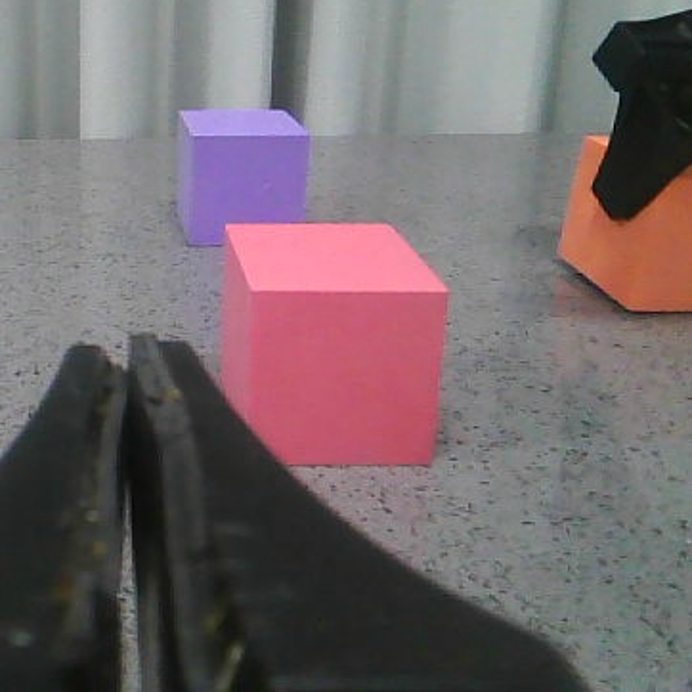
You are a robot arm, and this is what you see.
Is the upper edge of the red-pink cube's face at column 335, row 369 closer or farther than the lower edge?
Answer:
Closer.
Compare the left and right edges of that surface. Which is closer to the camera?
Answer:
The left edge.
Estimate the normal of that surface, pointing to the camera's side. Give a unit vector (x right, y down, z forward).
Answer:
[0.20, 0.48, -0.85]
